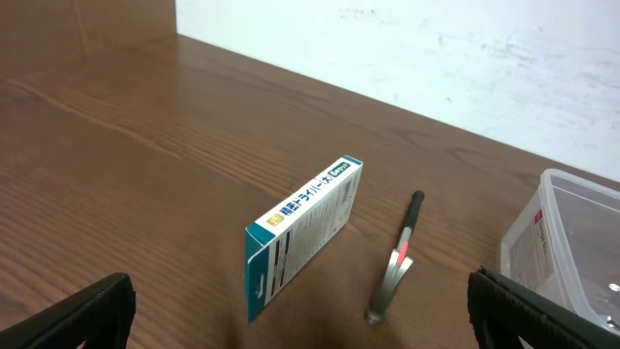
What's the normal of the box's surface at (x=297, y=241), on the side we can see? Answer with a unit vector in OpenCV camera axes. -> [0.80, 0.42, -0.42]
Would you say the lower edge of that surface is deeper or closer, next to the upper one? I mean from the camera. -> Deeper
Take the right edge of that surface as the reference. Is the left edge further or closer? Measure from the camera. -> Closer
